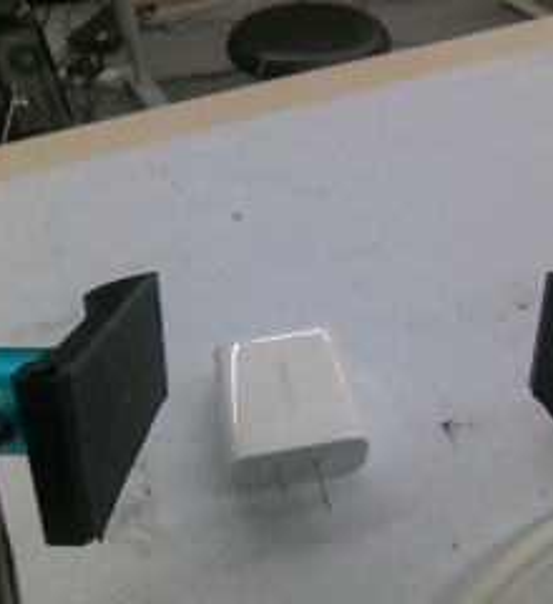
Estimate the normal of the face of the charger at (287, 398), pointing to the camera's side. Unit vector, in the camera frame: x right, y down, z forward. (-0.04, -0.69, -0.72)
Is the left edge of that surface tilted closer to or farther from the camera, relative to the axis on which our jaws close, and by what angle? 0 deg
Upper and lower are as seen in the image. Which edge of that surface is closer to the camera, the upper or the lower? Lower
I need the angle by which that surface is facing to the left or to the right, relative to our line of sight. Left by 2 deg
